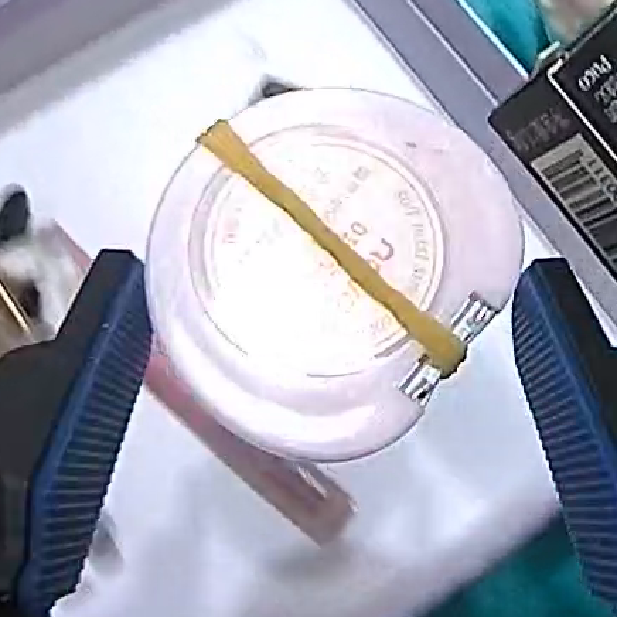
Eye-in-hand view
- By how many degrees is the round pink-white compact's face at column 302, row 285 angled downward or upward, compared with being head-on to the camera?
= upward by 10°
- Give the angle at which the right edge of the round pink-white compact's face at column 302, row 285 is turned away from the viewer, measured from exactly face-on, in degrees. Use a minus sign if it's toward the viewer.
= 3
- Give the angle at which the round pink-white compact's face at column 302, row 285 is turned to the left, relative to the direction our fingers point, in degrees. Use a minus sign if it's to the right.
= -4
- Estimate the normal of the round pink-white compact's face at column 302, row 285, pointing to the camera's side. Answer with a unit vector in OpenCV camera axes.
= x=0.06, y=-0.15, z=-0.99
